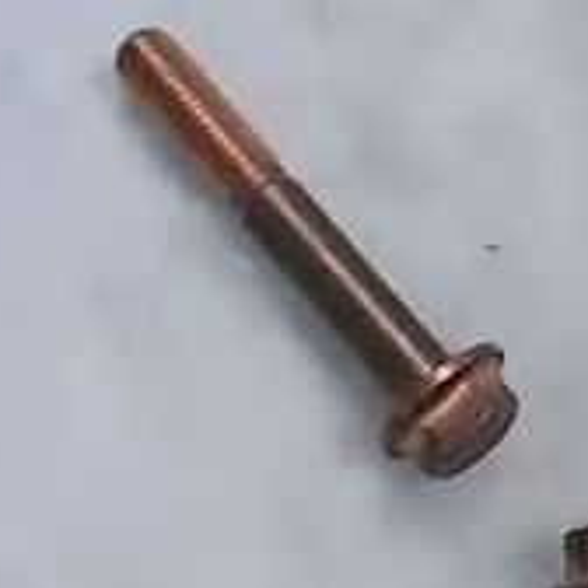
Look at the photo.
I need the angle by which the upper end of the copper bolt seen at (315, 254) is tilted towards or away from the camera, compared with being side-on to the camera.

away by 25°

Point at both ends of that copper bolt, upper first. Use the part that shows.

(131, 36) and (484, 455)

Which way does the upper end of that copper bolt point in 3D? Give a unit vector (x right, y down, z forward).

(-0.59, -0.71, 0.40)

